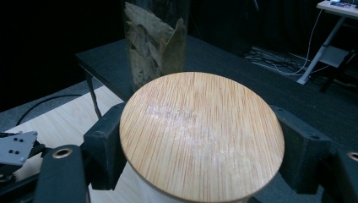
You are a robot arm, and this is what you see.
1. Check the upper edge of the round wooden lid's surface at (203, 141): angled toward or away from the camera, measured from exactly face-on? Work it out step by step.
Normal (right, down, forward): [0.05, -0.71, -0.70]
Result: Away
